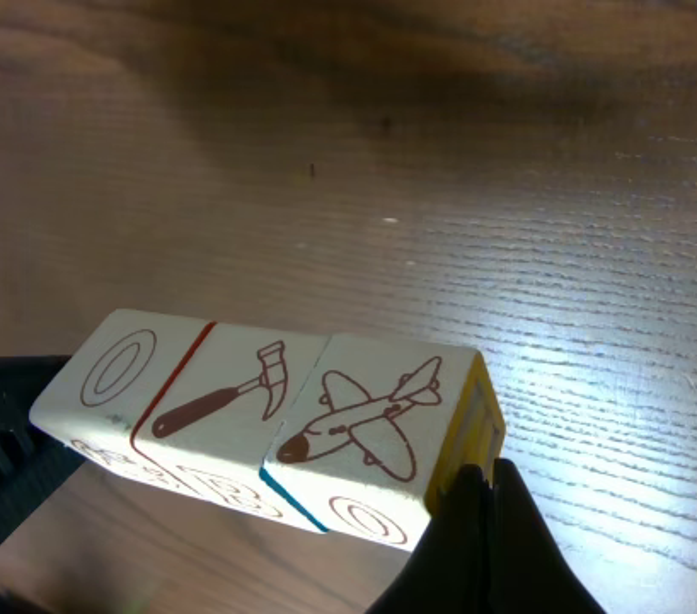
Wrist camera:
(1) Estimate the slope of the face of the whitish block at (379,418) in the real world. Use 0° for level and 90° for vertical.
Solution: 60 degrees.
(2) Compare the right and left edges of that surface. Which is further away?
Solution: Left.
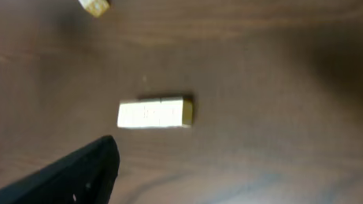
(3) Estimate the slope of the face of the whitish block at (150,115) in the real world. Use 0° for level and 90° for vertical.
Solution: 1 degree.
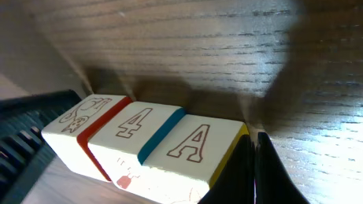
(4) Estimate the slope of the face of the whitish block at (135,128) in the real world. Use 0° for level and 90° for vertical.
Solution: 89 degrees.
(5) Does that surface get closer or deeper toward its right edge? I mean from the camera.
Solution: Closer.
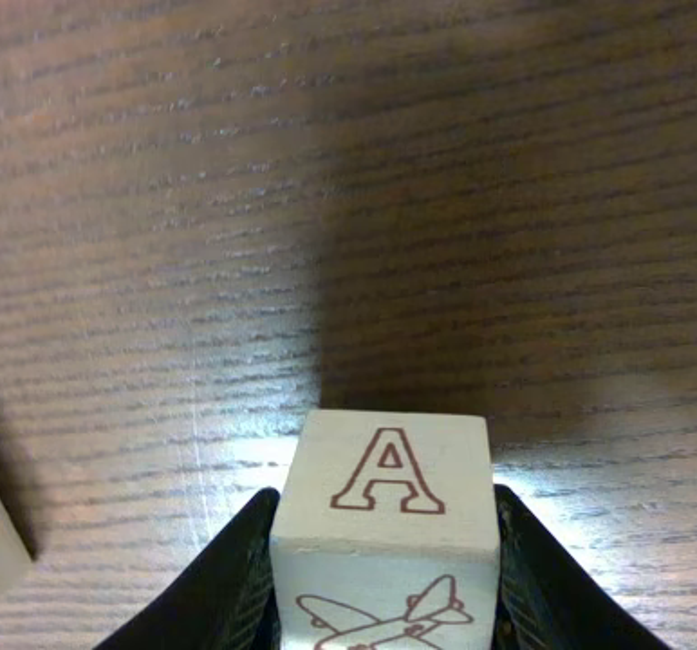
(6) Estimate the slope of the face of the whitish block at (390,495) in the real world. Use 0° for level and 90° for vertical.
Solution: 70 degrees.
